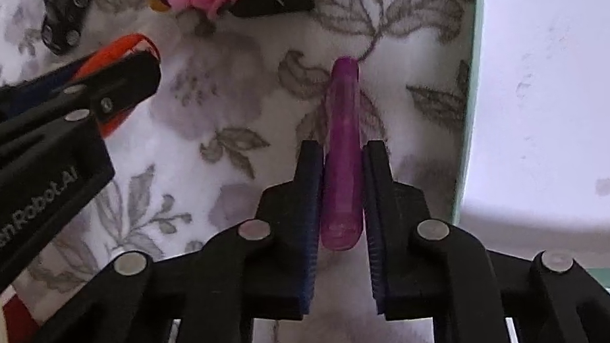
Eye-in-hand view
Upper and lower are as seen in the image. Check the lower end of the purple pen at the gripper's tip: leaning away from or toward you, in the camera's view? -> toward
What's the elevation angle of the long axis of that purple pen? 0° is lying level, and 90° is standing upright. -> 44°
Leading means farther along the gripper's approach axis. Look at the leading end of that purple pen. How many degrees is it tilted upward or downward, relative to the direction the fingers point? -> 13° up
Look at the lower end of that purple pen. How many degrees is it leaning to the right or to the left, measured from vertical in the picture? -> 1° left
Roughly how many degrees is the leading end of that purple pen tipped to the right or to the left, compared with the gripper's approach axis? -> 1° right
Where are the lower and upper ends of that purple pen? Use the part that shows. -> (342, 251) and (344, 56)
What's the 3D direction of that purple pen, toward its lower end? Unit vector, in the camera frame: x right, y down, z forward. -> x=-0.08, y=0.71, z=-0.70
